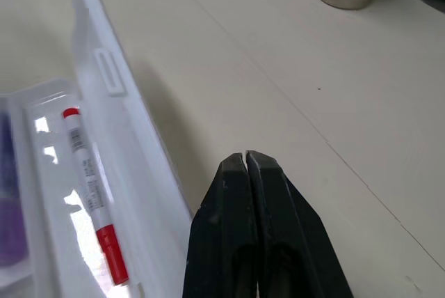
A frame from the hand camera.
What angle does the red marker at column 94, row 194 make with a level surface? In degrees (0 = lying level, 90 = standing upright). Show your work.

Ends: upper column 68, row 108; lower column 121, row 283
Axis, lower to upper (right, down, forward): (-0.46, -0.81, 0.36)
Up: (0.09, -0.46, -0.88)
Result: 0 deg

